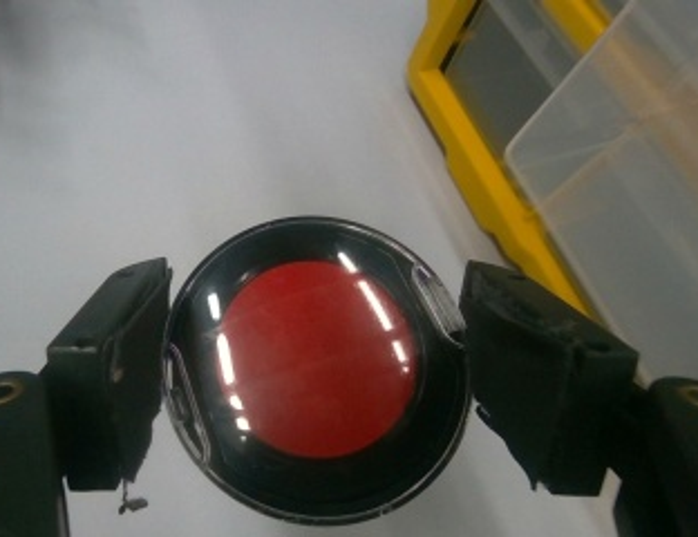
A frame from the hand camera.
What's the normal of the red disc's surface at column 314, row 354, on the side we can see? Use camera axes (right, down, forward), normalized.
x=0.15, y=-0.43, z=-0.89
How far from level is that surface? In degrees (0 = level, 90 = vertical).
7 degrees
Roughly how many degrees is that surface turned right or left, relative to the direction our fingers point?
left by 1 degree
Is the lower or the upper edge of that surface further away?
the upper edge
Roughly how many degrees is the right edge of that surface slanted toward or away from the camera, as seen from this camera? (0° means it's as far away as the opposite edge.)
away from the camera by 6 degrees
